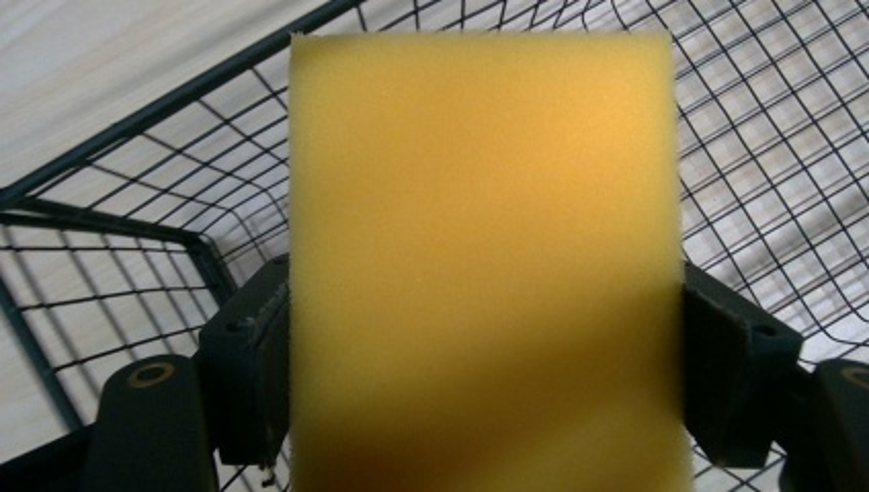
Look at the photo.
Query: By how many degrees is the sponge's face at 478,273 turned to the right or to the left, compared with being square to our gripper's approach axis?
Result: to the right by 3 degrees
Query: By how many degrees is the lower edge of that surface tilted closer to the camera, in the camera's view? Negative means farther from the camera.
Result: -5
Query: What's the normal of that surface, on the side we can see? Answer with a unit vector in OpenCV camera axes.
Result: [0.05, 0.02, -1.00]
